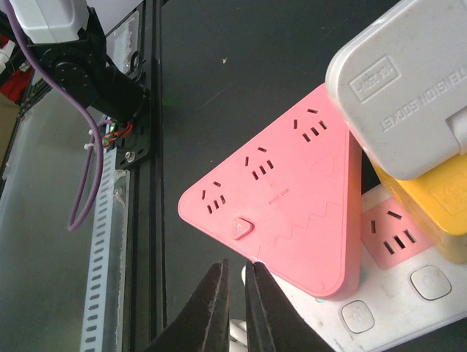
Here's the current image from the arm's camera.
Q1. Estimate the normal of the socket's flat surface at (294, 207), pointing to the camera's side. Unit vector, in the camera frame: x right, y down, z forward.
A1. (-0.54, -0.36, -0.76)

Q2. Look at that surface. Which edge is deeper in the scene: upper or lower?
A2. Upper

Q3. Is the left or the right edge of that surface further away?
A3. Left

